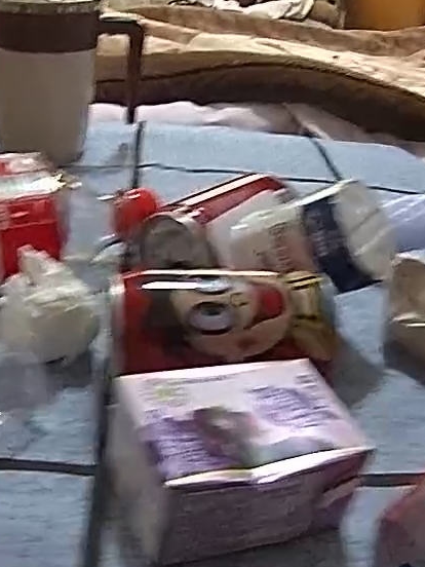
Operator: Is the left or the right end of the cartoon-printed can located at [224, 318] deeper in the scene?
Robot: the right end
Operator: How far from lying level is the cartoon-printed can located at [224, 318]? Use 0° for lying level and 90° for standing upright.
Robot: 1°
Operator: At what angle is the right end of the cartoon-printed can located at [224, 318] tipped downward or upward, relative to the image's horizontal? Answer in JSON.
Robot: {"direction": "up", "degrees": 2}
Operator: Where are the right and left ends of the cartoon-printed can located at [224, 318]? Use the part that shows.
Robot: [337, 315] and [111, 322]
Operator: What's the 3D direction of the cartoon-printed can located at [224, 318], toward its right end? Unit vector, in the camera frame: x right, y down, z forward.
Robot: [0.98, -0.03, 0.22]
